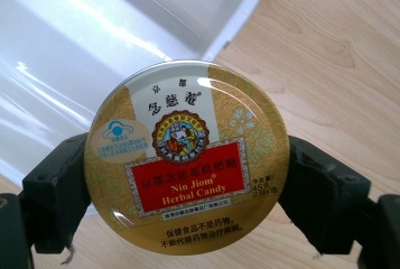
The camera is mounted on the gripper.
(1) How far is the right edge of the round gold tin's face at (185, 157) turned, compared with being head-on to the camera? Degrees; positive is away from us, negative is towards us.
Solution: 8
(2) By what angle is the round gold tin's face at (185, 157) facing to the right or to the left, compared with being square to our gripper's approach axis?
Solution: 3 degrees right
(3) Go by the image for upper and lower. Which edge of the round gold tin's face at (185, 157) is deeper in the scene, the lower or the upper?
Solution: lower
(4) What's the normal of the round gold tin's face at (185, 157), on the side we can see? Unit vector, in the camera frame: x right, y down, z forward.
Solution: (0.20, 0.25, -0.95)
